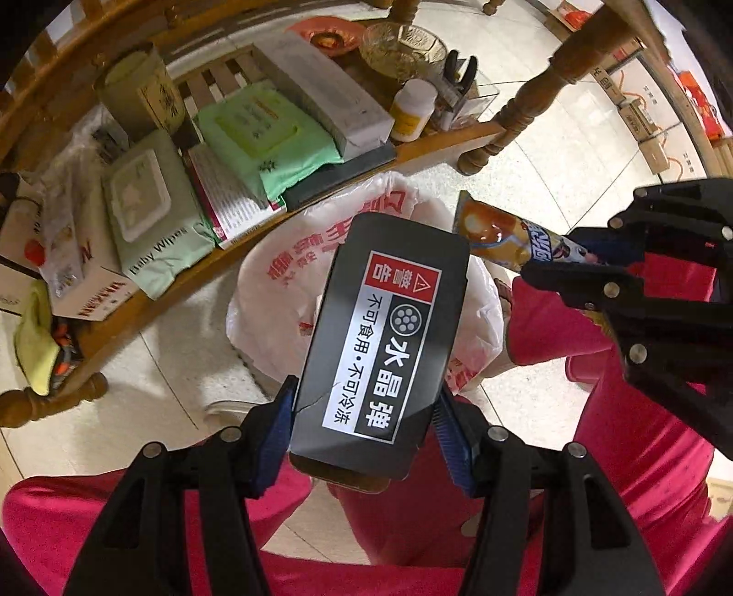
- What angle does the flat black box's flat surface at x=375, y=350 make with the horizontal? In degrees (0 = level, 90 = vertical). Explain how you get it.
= Normal (right, down, forward): x=0.00, y=-0.13, z=-0.99
Up: x=0.19, y=-0.08, z=-0.98
Result: 12°
